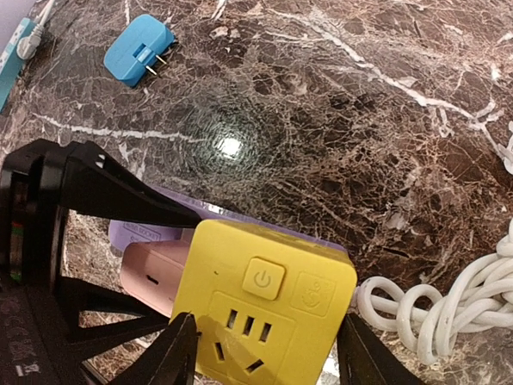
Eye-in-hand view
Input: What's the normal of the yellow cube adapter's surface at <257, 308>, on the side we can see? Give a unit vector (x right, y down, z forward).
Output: x=-0.26, y=-0.16, z=-0.95
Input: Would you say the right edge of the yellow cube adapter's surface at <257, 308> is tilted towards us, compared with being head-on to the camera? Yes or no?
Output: yes
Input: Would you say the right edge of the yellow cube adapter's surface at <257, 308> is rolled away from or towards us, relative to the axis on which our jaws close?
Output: towards
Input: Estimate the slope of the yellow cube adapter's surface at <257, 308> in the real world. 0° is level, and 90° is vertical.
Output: 3°
